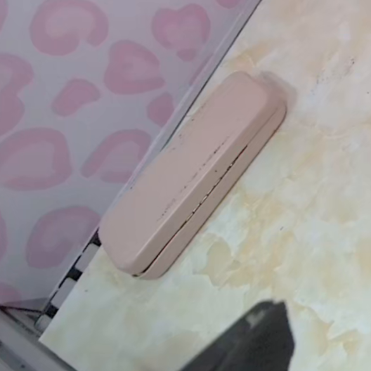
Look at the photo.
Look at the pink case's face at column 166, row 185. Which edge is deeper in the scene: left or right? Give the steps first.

Normal (right, down, forward): (-0.72, -0.35, -0.59)
Result: The left edge.

